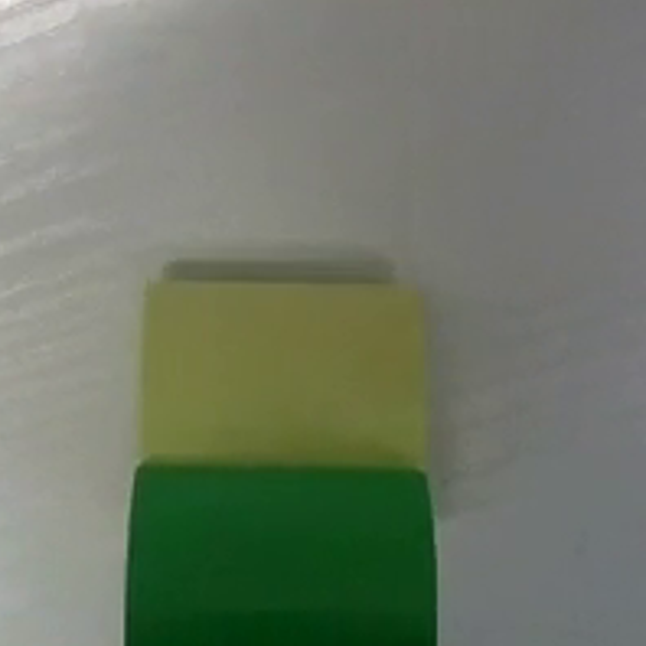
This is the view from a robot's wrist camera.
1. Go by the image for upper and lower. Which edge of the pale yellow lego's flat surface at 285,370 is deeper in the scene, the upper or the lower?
upper
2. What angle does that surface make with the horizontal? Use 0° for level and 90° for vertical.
36 degrees
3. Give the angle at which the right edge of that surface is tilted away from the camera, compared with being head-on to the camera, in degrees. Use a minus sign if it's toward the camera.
3
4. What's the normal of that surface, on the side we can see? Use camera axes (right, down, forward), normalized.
(0.09, -0.28, -0.96)
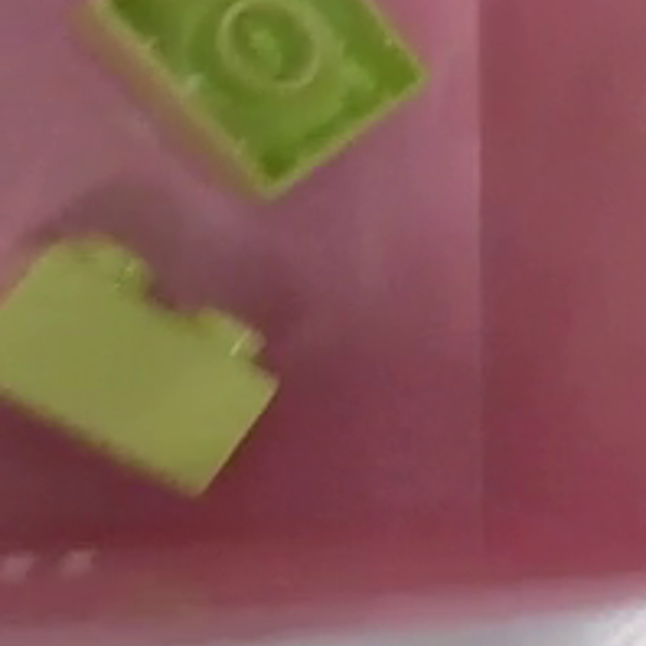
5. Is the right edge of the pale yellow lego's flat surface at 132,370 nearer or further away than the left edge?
further away
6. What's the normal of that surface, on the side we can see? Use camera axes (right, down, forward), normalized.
(0.25, 0.02, -0.97)
